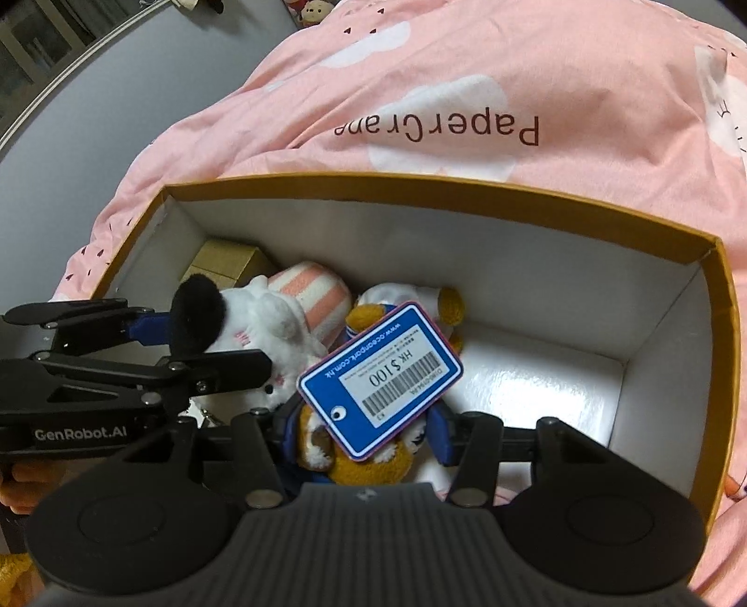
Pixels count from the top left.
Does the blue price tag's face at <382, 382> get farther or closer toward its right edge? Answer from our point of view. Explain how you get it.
Normal (right, down, forward): [0.17, -0.33, -0.93]
Result: farther
